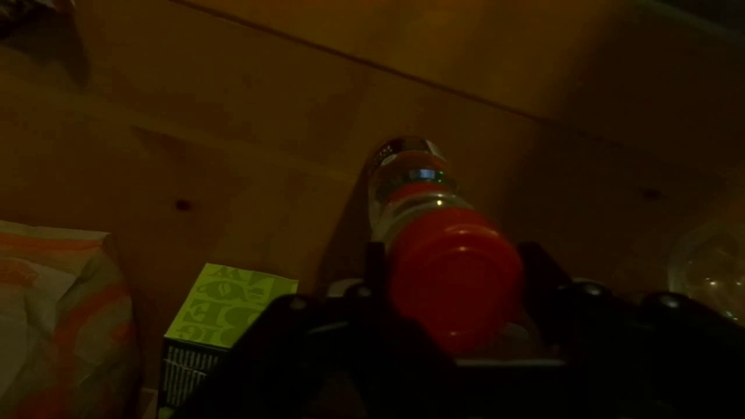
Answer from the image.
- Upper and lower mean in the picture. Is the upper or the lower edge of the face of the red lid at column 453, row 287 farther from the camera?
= The lower edge
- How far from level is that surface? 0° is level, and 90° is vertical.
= 9°
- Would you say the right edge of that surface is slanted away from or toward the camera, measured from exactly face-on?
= Away from the camera
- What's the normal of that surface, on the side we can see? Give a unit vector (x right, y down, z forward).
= [0.08, 0.26, -0.96]
